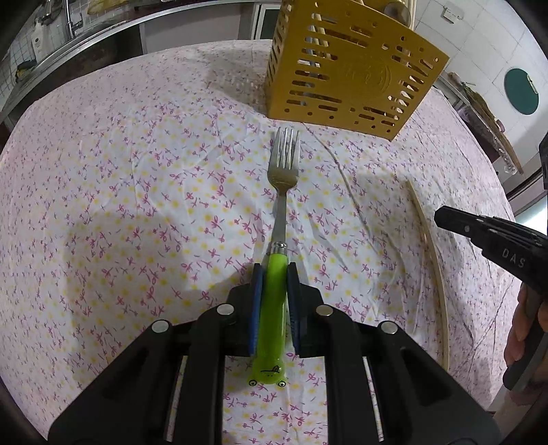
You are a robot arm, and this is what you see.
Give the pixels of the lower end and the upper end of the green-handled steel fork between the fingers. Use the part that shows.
[266, 387] and [286, 128]
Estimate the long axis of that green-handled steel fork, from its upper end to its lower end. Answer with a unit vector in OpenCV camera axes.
x=-0.08, y=0.86, z=-0.51
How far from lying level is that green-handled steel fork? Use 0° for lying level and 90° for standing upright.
7 degrees
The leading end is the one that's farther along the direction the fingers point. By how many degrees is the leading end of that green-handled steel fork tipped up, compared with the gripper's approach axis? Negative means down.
43
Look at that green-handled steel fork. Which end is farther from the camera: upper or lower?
upper
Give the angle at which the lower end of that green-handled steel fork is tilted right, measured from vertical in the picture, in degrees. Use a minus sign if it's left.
-4
